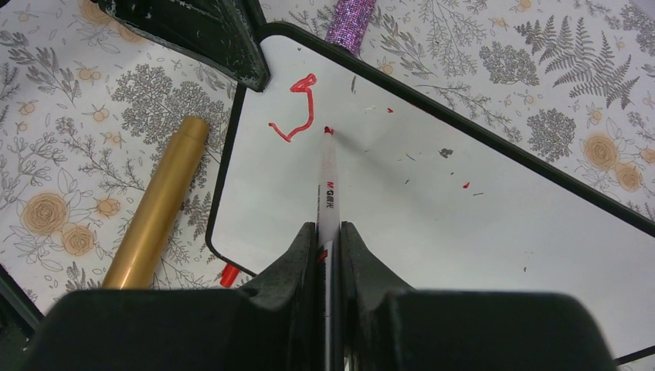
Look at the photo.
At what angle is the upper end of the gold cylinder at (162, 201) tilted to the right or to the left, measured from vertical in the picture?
23 degrees right
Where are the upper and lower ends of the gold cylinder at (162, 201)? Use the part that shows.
(197, 118) and (124, 292)
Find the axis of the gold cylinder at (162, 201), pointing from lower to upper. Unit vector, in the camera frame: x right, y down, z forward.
(0.29, -0.93, 0.24)
